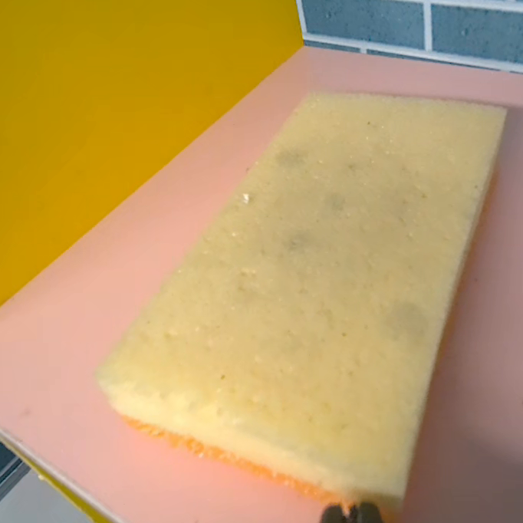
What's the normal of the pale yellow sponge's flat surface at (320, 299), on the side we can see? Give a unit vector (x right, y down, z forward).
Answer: x=-0.21, y=-0.68, z=-0.70
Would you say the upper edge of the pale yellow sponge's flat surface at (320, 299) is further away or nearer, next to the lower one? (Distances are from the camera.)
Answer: further away
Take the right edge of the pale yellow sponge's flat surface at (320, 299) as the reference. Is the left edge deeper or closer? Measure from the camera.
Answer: deeper
